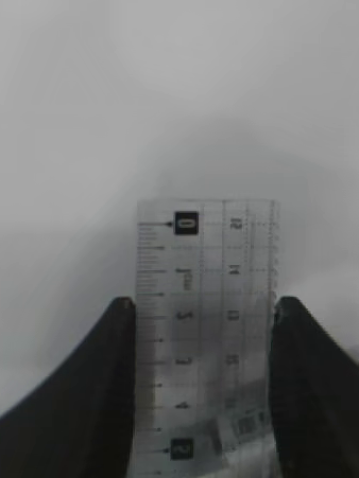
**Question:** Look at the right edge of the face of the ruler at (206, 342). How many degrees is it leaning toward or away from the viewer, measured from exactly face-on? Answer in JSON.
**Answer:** {"direction": "away", "degrees": 13}

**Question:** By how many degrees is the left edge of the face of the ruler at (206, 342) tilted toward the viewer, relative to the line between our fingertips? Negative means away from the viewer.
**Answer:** 10

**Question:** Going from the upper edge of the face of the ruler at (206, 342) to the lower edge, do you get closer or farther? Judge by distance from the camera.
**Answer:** farther

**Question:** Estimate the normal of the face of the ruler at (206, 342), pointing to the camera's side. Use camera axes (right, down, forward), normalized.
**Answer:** [0.16, 0.20, -0.97]

